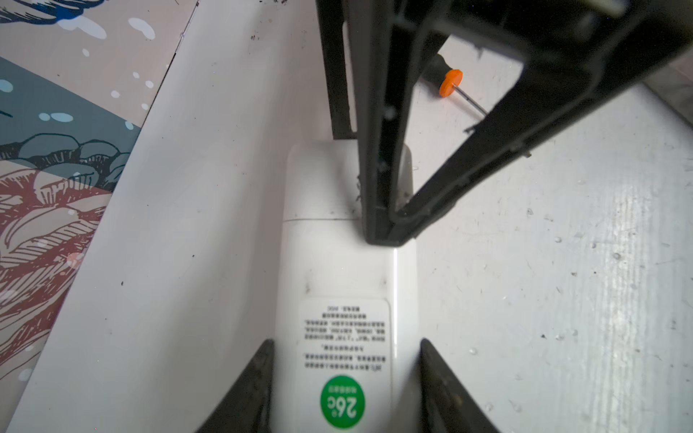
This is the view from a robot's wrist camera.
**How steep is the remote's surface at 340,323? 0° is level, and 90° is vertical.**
12°

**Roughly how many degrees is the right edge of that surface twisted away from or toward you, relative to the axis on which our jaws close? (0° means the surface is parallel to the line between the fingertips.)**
Toward by 5°

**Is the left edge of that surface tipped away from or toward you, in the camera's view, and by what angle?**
Away by 5°

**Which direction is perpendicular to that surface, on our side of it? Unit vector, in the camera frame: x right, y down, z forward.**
x=-0.07, y=-0.25, z=-0.97

